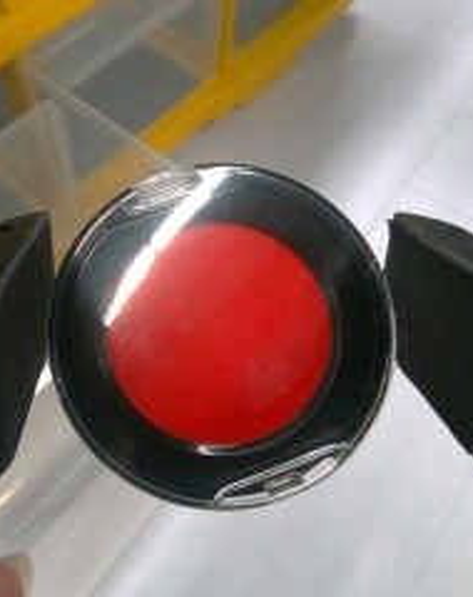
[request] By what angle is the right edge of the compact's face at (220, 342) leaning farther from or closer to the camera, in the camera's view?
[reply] Farther from the camera by 5°.
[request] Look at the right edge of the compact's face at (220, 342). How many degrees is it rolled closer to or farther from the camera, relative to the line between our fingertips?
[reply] Farther from the camera by 1°.
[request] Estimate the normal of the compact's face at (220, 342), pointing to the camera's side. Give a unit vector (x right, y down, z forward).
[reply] (0.11, -0.20, -0.97)
